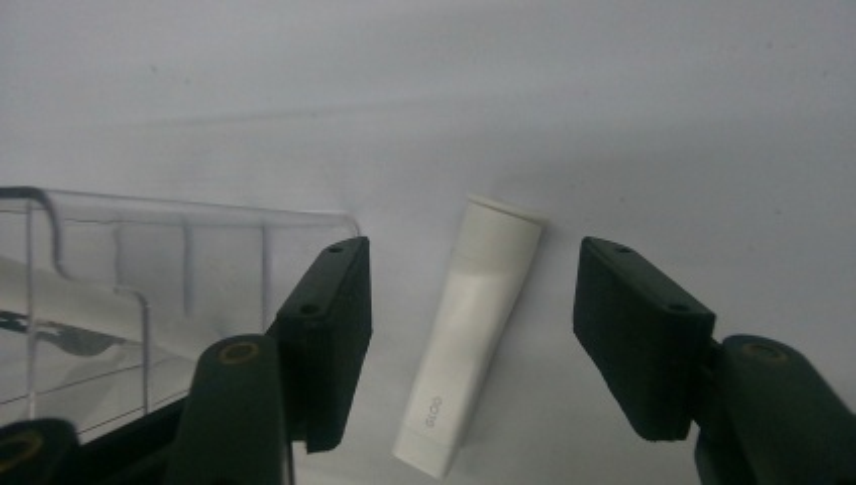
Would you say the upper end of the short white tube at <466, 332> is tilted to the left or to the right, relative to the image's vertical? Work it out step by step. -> Ends: upper <508, 206>; lower <419, 470>
Result: right
